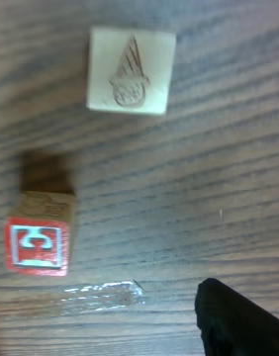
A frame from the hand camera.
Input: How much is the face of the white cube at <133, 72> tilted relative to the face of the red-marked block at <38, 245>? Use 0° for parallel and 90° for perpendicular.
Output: 2°
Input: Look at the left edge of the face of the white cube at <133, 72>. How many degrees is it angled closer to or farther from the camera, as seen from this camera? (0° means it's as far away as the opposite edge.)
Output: closer by 3°
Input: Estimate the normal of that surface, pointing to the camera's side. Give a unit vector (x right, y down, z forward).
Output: [0.07, 0.36, -0.93]
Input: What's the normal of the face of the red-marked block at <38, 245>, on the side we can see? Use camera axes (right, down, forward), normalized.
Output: [0.10, 0.36, -0.93]
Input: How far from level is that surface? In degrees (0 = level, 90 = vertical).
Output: 1°
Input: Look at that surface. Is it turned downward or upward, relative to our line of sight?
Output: down
